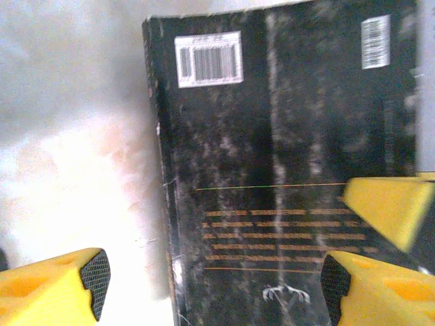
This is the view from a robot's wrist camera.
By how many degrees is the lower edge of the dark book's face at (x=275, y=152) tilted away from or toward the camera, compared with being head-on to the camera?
Away from the camera by 4°.
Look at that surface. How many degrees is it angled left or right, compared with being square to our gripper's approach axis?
Left by 10°.
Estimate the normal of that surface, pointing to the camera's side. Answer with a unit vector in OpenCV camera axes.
(-0.16, 0.11, -0.98)
